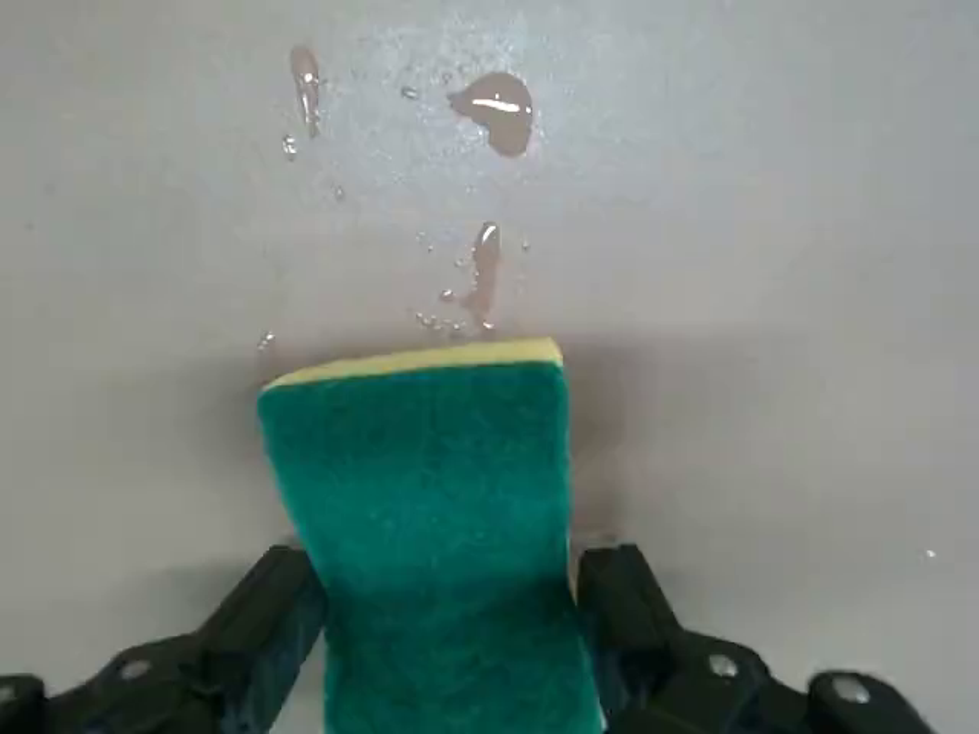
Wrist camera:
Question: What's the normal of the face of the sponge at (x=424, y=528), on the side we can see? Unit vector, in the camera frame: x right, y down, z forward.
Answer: x=0.05, y=0.21, z=-0.98

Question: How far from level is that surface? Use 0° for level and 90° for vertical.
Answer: 3°

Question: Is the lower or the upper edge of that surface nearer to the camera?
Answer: the upper edge

